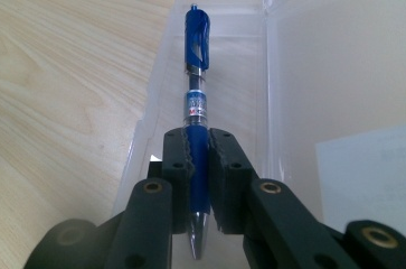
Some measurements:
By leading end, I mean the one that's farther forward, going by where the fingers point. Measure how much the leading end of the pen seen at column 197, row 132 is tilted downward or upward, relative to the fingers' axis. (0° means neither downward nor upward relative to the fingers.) up by 51°
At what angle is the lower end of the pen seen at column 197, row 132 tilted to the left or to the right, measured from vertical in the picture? right by 1°
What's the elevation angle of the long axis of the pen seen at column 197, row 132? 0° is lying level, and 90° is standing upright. 7°
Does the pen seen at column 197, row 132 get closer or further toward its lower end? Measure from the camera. closer
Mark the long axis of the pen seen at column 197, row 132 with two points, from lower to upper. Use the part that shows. column 200, row 259 and column 194, row 4
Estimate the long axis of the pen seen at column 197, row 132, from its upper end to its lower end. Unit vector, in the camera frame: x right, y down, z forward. x=0.03, y=0.93, z=-0.38
